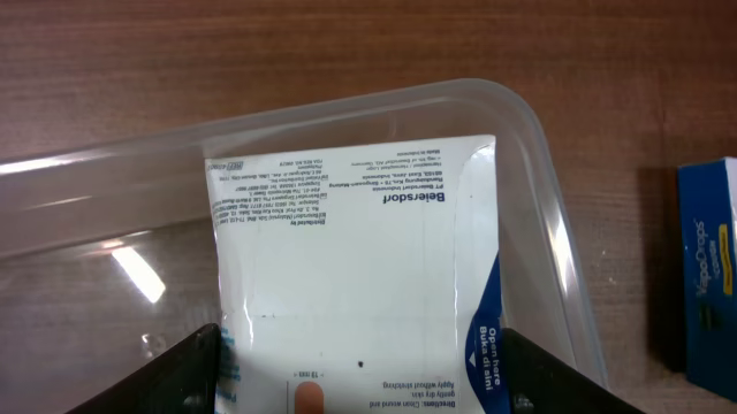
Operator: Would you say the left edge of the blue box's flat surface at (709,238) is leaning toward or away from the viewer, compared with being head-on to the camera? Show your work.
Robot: Normal (right, down, forward): (-1.00, 0.00, -0.06)
Result: Away.
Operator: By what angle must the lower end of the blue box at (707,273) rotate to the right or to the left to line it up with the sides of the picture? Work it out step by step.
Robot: Ends: lower (707,393); upper (708,160)
Result: 0 degrees.
